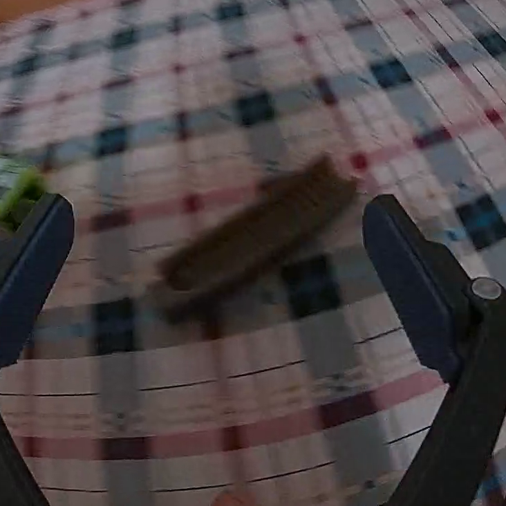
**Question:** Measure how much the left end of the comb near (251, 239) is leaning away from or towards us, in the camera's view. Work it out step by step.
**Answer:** Ends: left (149, 302); right (349, 170)
Axis, right to left (right, down, forward): x=-0.81, y=0.56, z=-0.17
Result: 11 deg towards us

